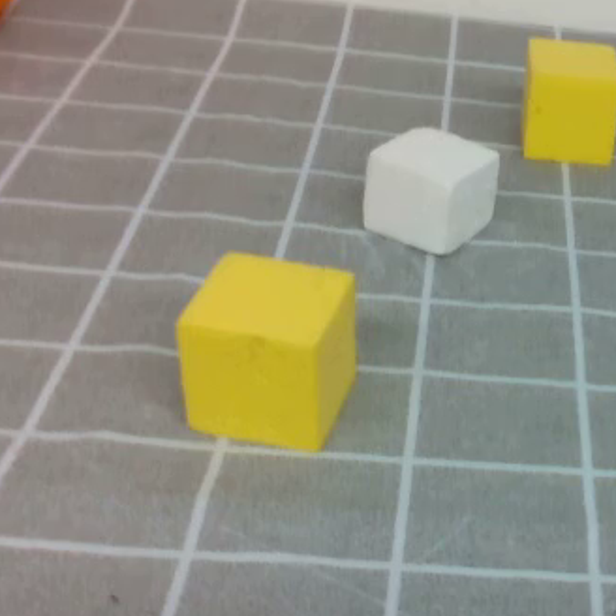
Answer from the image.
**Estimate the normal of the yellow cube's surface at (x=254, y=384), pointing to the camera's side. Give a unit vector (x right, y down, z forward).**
[-0.26, 0.56, -0.78]

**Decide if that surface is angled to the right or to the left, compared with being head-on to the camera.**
Left.

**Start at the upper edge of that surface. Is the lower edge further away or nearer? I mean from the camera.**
Further away.

